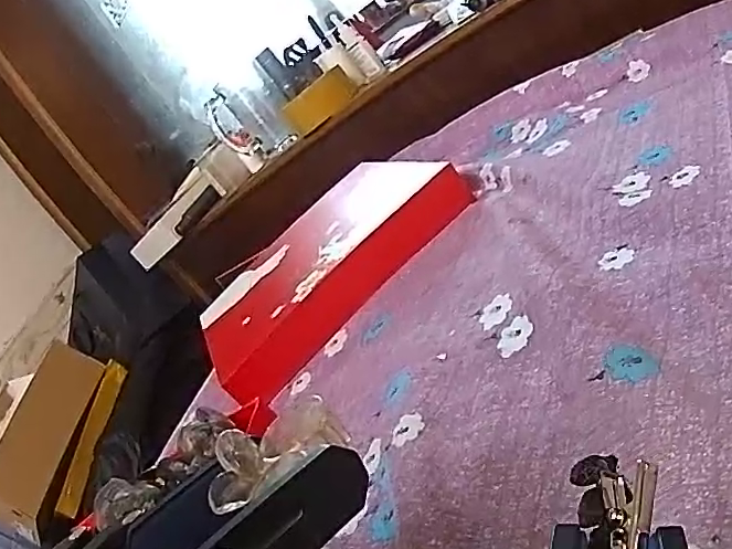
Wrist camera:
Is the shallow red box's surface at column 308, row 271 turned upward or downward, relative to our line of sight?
upward
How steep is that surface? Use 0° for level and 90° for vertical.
3°
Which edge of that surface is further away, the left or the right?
the left edge
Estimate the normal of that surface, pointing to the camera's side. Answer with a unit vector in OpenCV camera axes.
(-0.62, -0.71, -0.32)
